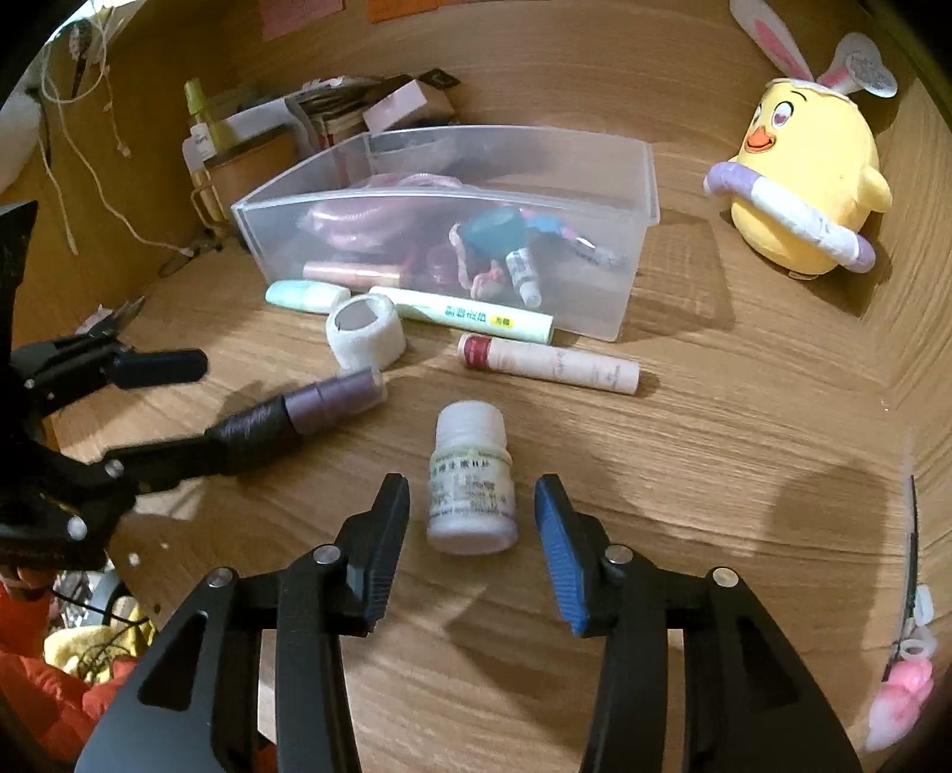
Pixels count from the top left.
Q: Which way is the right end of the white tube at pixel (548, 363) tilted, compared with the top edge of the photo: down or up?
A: Down
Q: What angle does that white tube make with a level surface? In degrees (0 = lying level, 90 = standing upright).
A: 2°
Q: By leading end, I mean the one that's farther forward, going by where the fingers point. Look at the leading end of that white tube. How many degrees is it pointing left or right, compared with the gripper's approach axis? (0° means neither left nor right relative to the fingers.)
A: Left by 74°
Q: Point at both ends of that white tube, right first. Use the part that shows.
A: (638, 381) and (457, 348)
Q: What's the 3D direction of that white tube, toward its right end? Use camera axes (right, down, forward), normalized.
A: (0.96, 0.18, -0.22)
